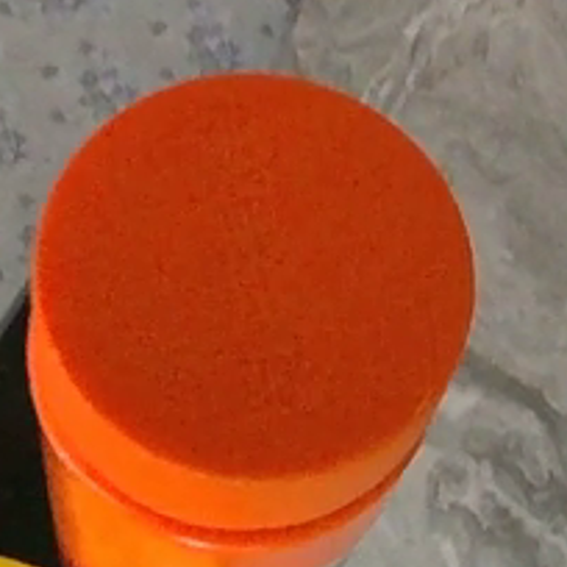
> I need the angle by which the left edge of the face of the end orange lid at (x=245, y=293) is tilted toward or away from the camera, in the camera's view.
2° toward.
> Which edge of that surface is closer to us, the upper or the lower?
Lower.
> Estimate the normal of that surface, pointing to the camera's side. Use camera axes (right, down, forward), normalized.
(0.06, -0.29, -0.96)
